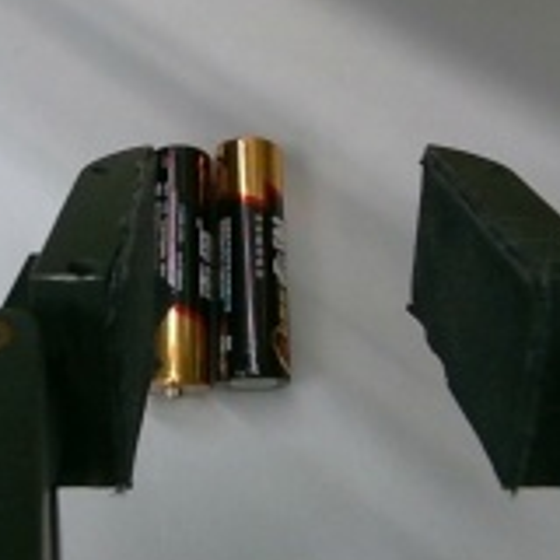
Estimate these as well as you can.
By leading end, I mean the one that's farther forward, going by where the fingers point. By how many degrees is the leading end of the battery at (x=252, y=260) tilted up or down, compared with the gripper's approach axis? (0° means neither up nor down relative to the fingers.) Up by 47°.
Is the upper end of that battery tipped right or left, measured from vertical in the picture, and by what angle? Left by 3°.
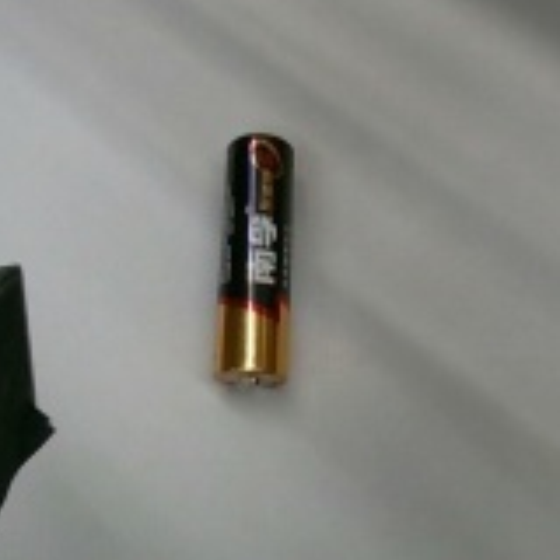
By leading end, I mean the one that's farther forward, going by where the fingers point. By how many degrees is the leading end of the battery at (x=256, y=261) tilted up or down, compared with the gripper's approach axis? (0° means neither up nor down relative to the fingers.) Up by 54°.
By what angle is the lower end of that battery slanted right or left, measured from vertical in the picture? Left by 3°.
